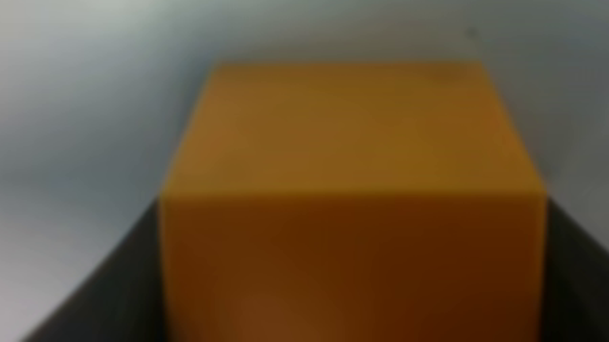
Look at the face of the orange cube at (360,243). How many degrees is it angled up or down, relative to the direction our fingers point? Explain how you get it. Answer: Normal (right, down, forward): [0.00, 0.38, -0.92]
Fingers: [-0.02, -0.55, 0.84]
Result: 11° up.
